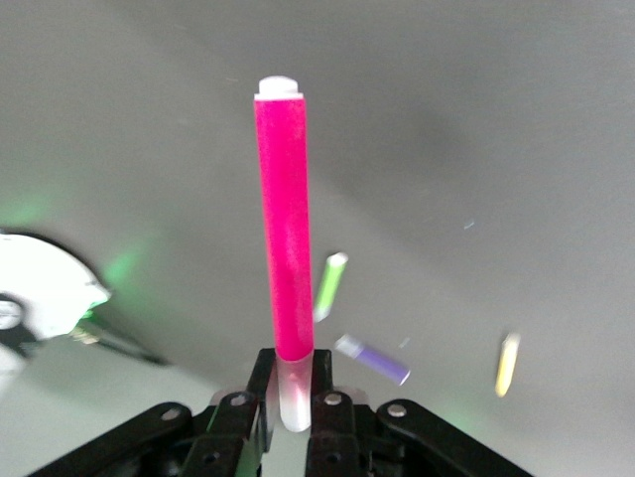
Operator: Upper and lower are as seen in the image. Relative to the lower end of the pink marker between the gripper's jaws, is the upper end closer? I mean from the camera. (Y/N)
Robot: Y
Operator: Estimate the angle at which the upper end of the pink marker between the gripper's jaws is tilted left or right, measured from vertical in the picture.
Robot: 3 deg left.
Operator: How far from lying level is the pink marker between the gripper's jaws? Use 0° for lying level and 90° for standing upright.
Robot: 25 deg.
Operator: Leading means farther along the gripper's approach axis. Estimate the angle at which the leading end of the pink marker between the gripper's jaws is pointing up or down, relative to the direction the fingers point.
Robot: 73 deg down.
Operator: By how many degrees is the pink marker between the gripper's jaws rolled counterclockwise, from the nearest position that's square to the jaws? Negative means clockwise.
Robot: 0
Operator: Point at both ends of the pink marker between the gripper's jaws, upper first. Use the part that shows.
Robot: [280, 76] and [298, 431]
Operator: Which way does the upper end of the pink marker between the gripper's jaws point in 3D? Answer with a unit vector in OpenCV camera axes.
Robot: [-0.02, -0.93, -0.36]
